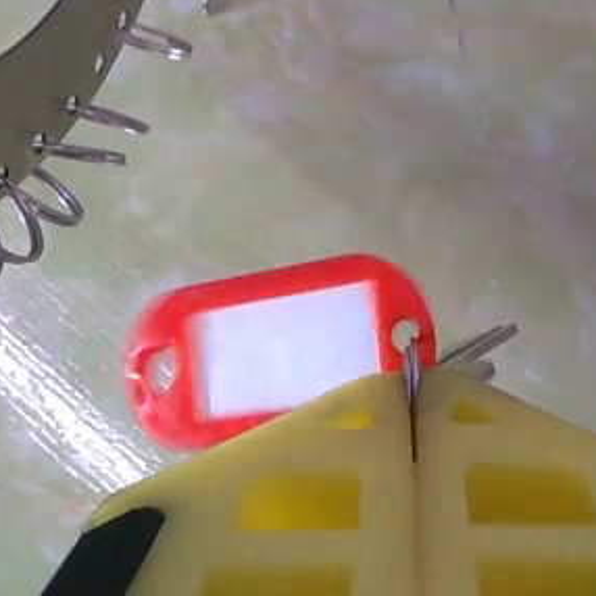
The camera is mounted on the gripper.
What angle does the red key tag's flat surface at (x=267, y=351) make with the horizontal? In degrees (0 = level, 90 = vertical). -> 22 deg
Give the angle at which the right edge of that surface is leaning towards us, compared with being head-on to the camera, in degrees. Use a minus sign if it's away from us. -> 33
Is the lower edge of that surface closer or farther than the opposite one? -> farther
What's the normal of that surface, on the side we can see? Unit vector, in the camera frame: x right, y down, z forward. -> [-0.50, 0.22, -0.84]
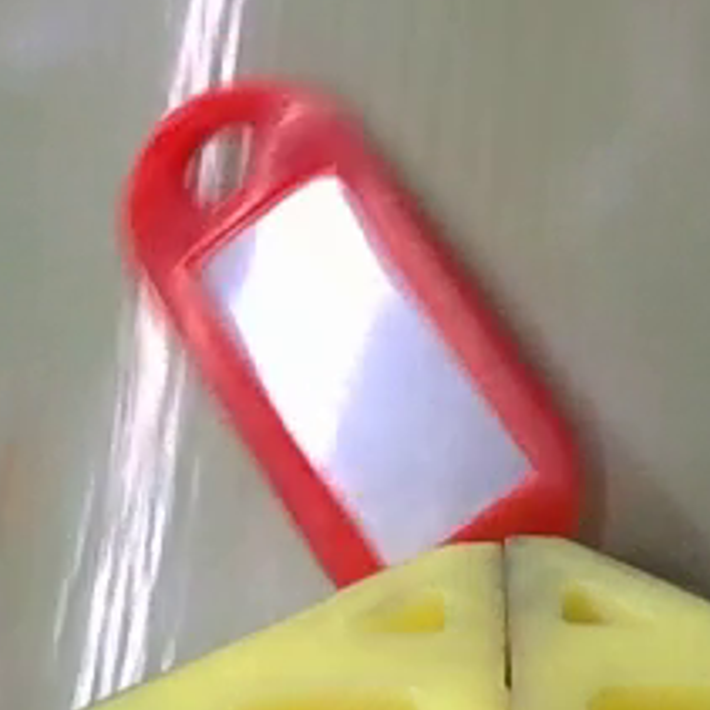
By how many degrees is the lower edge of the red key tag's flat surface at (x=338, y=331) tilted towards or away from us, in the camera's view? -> 4 deg away
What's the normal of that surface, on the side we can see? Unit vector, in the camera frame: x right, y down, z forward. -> [-0.26, 0.08, -0.96]
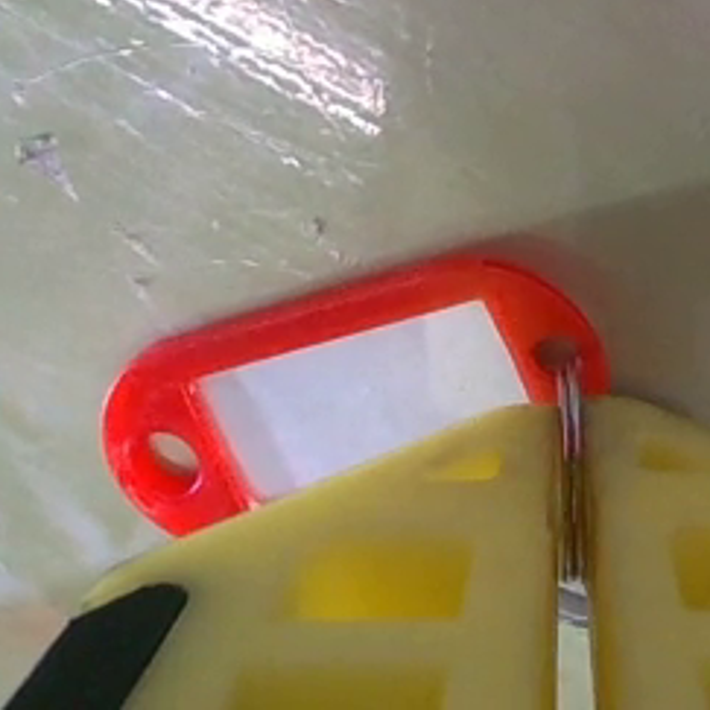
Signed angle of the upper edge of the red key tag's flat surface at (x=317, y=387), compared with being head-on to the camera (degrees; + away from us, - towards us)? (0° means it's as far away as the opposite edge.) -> -37
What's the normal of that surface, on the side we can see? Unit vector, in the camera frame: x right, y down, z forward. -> [-0.23, 0.56, -0.80]
